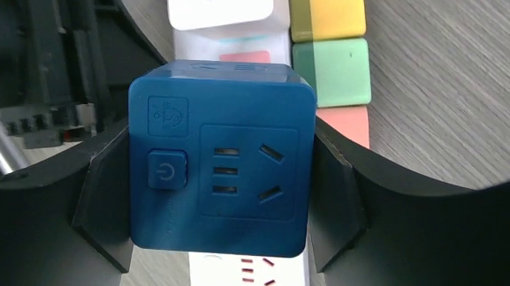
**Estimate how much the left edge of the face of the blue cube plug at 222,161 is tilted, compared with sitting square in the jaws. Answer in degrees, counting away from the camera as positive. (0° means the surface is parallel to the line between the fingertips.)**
4

